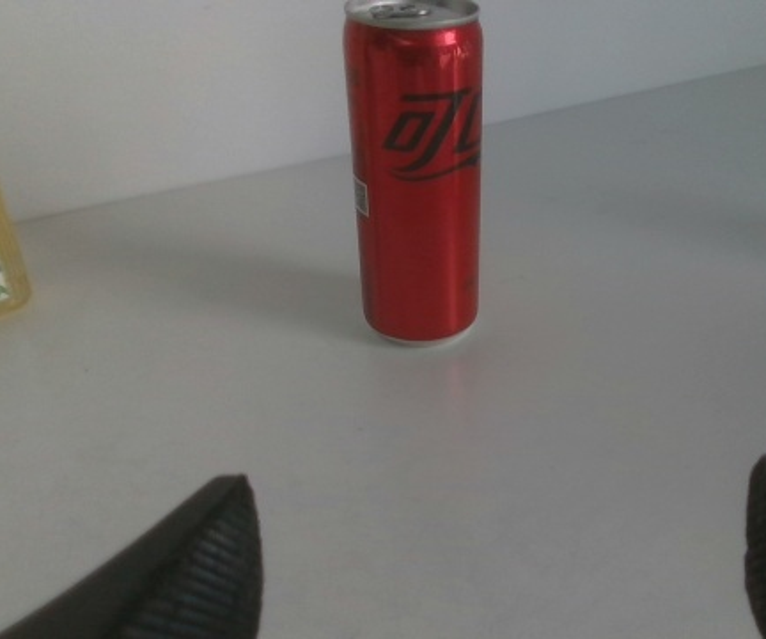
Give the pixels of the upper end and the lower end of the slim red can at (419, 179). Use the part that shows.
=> (413, 0) and (424, 343)
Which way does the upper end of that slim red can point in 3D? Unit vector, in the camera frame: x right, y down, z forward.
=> (-0.05, -0.76, -0.65)
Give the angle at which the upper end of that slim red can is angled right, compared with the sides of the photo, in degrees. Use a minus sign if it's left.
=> -2
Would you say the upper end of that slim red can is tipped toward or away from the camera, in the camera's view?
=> toward
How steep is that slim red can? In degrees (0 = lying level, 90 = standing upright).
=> 81 degrees
